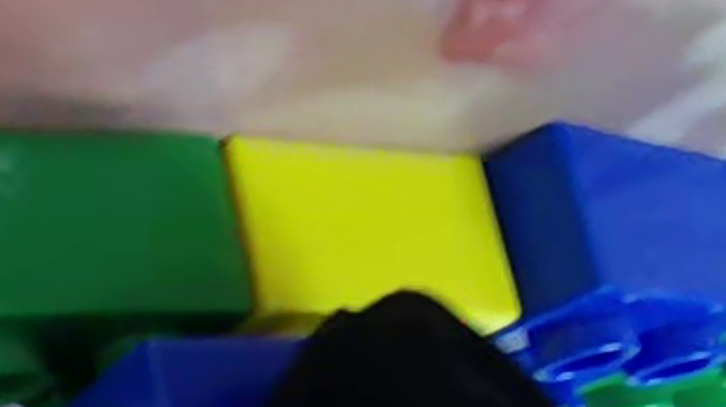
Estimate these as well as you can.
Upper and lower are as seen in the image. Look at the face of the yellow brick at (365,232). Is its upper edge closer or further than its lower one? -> Further.
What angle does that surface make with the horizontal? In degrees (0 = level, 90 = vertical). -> 87 degrees.
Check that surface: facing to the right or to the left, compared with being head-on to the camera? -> To the right.
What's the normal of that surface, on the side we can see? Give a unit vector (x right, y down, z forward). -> x=0.64, y=-0.44, z=-0.64
